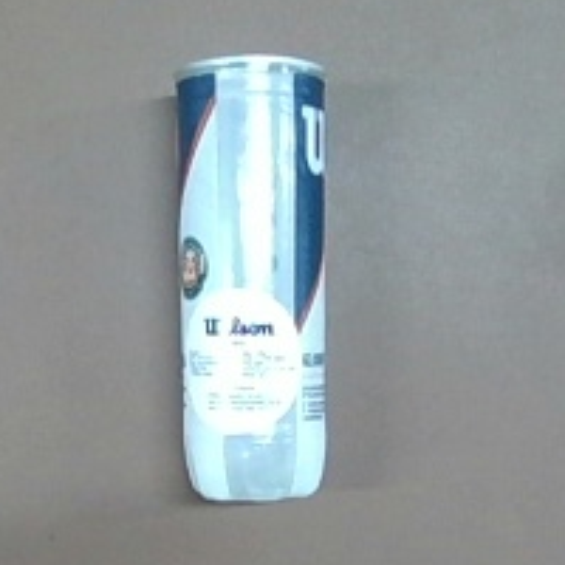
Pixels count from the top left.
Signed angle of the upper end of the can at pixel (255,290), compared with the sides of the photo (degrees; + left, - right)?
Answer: -1
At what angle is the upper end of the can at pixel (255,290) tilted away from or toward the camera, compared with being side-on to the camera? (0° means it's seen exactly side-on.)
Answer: Away from the camera by 1°
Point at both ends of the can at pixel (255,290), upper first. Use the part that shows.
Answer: (258,57) and (252,501)
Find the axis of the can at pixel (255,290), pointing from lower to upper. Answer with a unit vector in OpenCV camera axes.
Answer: [0.02, -1.00, 0.03]
